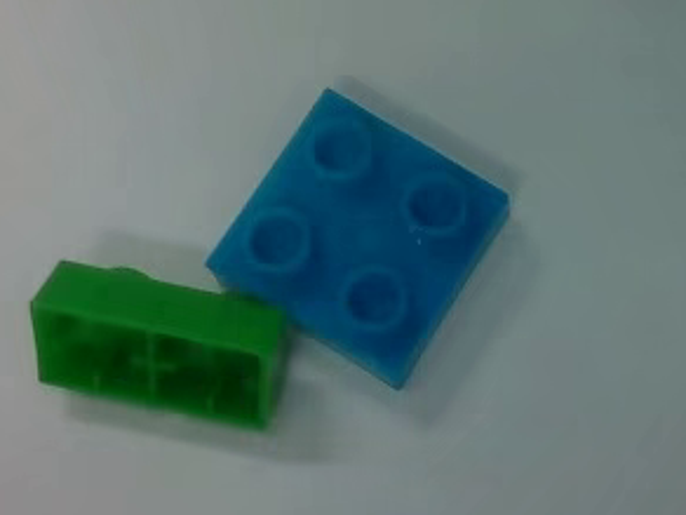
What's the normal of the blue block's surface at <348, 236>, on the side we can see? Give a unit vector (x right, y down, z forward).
x=-0.04, y=-0.23, z=-0.97
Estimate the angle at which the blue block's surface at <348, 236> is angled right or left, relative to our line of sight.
2° left
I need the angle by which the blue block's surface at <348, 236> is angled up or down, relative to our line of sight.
14° up
